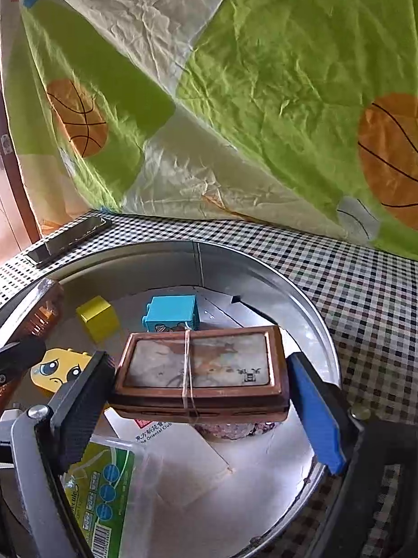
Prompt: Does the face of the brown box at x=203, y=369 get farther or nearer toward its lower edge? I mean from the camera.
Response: nearer

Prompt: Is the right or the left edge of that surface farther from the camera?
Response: left

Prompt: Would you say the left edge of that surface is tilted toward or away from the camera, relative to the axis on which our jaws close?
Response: away

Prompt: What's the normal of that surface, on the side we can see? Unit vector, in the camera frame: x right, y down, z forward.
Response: x=-0.13, y=-0.80, z=-0.59

